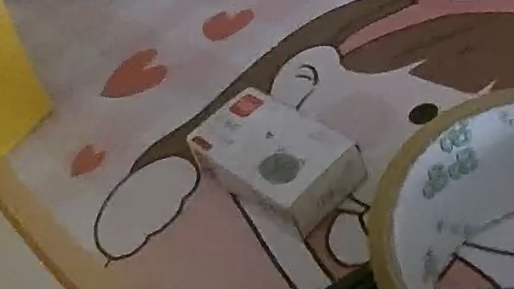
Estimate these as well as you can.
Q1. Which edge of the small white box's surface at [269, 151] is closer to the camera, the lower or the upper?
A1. the lower edge

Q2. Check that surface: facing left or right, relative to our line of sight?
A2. left

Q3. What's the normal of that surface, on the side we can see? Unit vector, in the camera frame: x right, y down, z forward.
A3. (-0.33, -0.69, -0.64)

